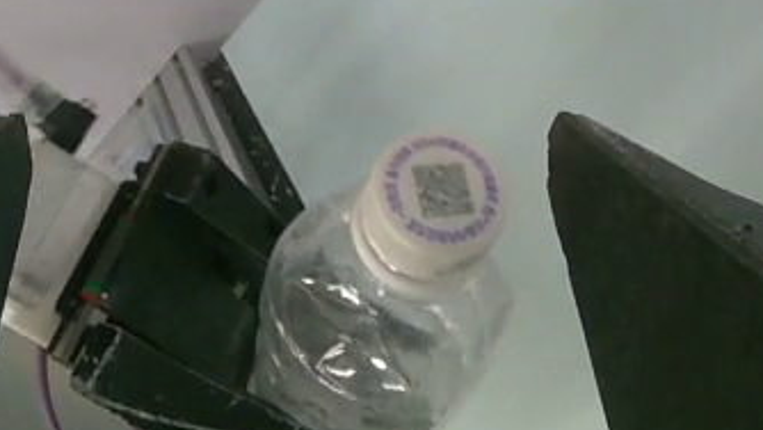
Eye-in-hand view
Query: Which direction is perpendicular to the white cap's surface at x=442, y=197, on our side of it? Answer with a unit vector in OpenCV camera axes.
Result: (0.25, -0.35, -0.90)
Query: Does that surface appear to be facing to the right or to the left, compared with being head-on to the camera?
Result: Right.
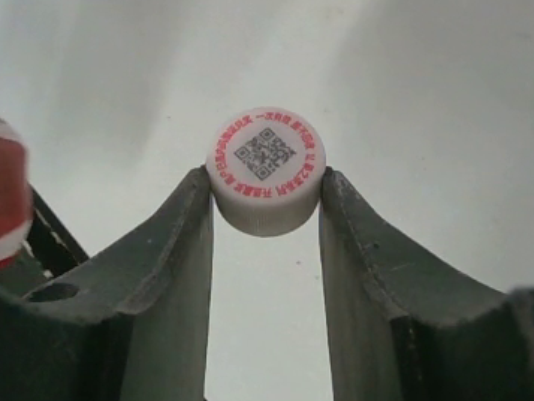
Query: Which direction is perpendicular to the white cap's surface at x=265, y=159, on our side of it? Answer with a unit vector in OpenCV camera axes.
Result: (-0.01, -0.48, -0.88)
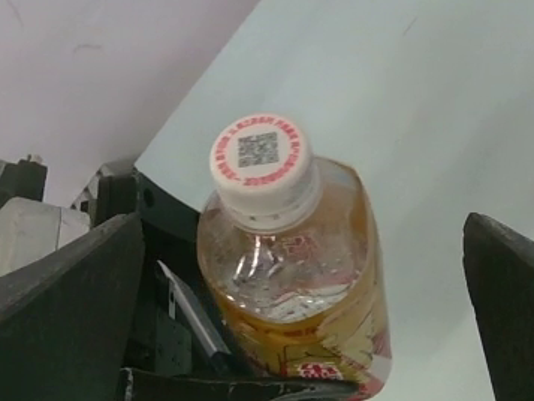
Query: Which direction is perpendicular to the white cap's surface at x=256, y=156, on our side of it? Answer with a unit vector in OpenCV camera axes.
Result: (-0.19, -0.47, -0.86)
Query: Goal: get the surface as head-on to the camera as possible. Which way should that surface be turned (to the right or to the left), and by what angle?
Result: Turn it right by 14 degrees.
